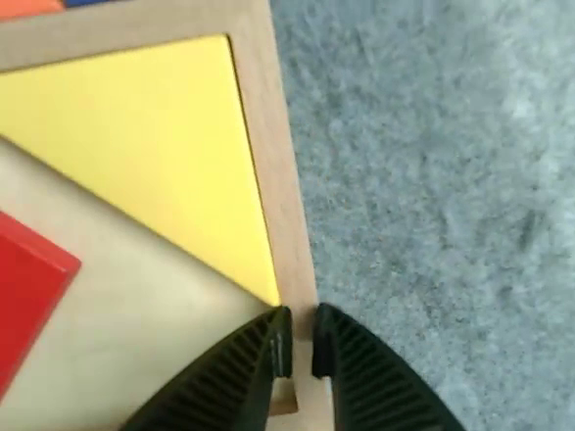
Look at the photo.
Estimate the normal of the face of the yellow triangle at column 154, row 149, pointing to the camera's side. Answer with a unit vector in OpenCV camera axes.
(0.00, 0.26, -0.97)
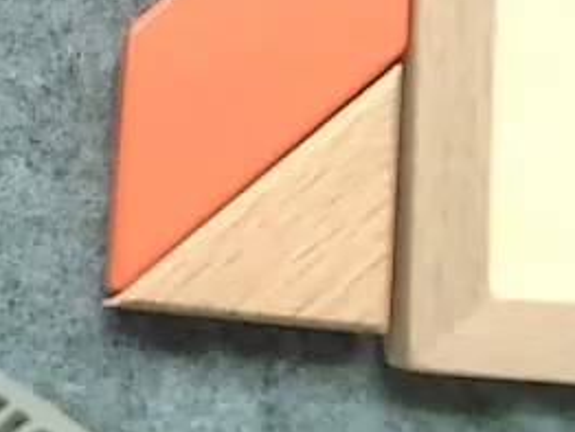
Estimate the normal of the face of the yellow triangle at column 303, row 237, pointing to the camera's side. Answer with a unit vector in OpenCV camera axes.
(0.26, 0.00, -0.96)
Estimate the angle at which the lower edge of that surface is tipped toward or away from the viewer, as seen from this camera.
Away by 1°
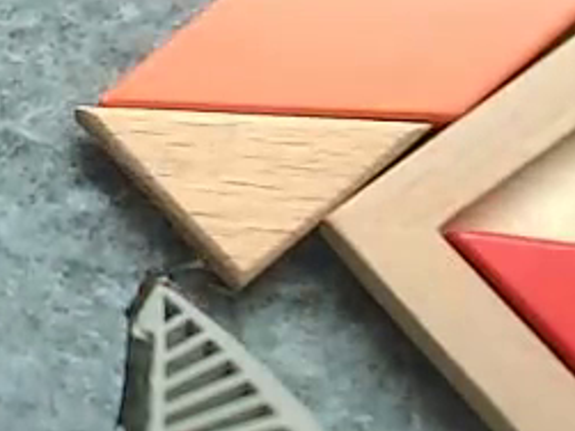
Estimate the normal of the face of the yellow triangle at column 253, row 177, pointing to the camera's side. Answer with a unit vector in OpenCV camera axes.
(0.13, -0.28, -0.95)
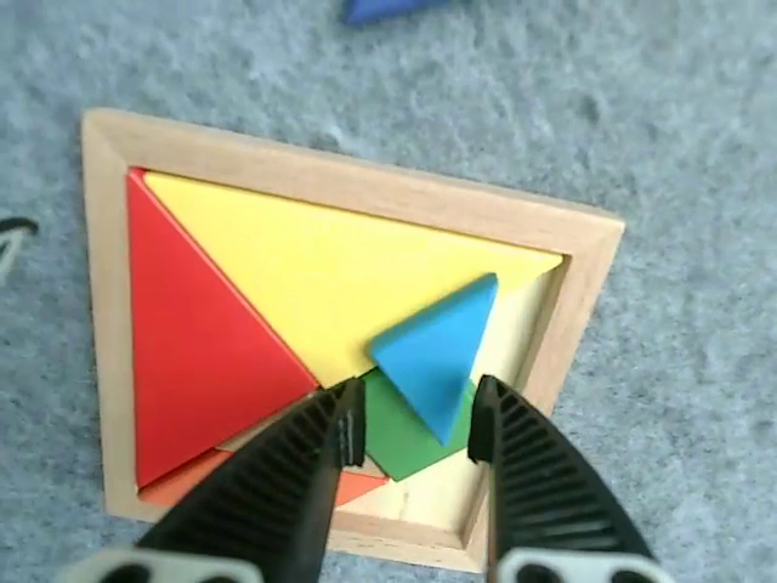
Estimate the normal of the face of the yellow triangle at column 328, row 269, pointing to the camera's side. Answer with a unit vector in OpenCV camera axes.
(-0.04, 0.43, -0.90)
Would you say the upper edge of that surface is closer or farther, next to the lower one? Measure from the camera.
Closer
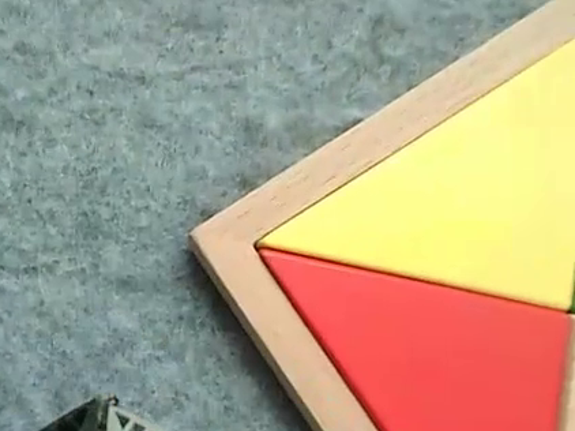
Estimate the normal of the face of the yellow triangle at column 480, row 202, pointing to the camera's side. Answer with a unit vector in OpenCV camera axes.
(0.25, -0.30, -0.92)
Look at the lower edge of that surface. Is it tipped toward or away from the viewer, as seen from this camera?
Toward
